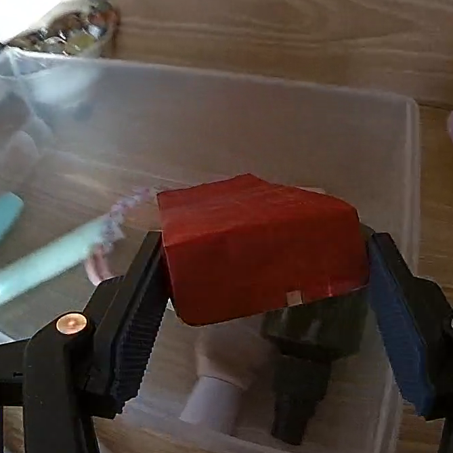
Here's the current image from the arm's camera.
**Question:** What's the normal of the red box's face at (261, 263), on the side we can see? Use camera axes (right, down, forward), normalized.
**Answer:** (0.05, 0.10, -0.99)

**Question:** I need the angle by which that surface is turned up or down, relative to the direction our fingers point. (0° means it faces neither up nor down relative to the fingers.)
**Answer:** 21° up

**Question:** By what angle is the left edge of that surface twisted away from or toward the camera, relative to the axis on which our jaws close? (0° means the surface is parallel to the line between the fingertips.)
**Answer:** 8° toward

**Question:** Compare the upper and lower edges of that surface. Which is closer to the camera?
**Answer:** upper

